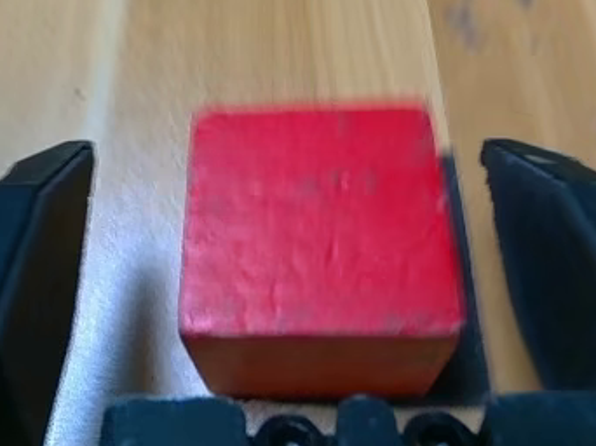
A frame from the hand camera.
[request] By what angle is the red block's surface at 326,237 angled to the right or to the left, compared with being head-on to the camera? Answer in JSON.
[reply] {"direction": "right", "degrees": 3}
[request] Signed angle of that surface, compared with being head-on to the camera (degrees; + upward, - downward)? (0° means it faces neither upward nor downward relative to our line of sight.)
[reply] 25
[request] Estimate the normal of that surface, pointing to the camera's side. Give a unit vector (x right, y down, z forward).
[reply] (0.00, -0.44, -0.90)
